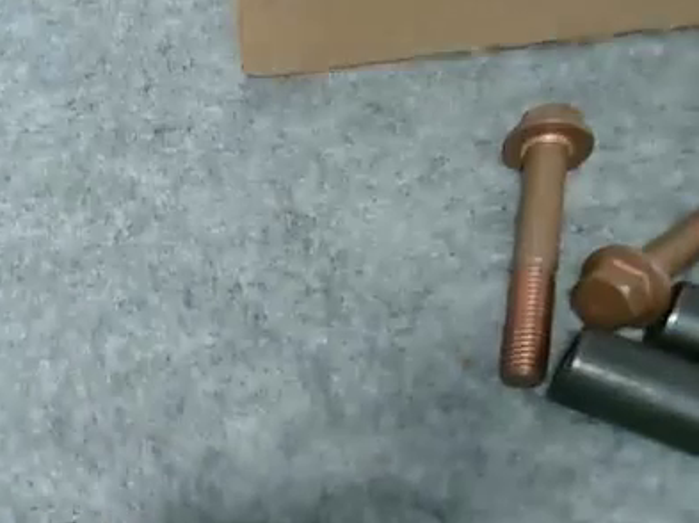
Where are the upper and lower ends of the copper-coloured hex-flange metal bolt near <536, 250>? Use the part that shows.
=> <549, 104> and <523, 387>
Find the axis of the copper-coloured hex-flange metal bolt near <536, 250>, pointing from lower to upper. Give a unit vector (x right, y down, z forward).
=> x=0.13, y=-0.81, z=0.56
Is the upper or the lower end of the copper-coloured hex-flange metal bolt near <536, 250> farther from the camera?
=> Upper.
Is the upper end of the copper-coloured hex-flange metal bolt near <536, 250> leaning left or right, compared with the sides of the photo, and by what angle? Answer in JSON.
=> {"direction": "right", "degrees": 5}
